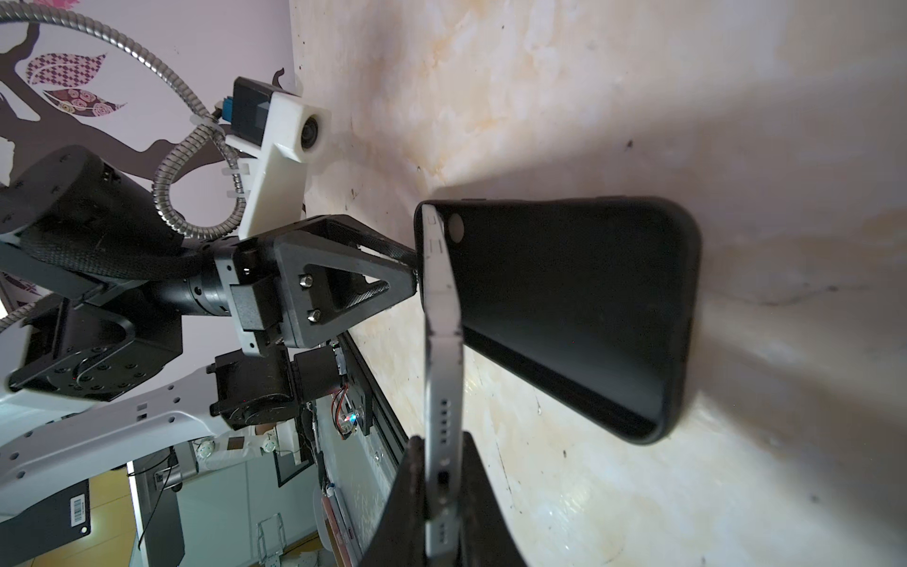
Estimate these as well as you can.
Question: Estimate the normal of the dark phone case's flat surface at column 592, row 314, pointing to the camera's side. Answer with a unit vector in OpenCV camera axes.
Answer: (-0.81, 0.19, -0.56)

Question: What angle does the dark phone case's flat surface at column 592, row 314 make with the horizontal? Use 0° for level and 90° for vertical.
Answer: 2 degrees

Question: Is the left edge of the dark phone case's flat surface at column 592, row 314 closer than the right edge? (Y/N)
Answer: N

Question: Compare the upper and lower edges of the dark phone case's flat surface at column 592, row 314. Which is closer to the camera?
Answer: Upper

